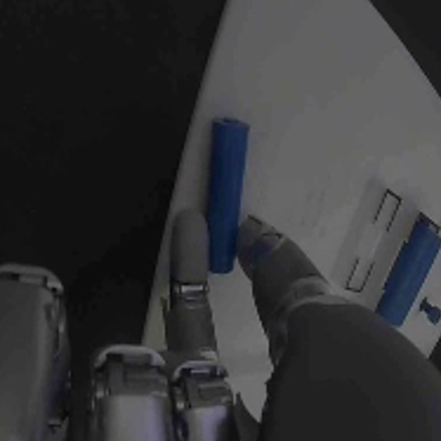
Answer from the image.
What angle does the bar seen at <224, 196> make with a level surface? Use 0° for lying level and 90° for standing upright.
6°
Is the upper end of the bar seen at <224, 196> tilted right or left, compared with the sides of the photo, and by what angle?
Right by 4°
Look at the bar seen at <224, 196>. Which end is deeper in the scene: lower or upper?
The lower end
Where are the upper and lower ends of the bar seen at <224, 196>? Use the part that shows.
<230, 118> and <220, 273>
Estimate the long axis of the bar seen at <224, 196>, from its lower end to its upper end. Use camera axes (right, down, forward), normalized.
(0.07, -0.96, -0.27)
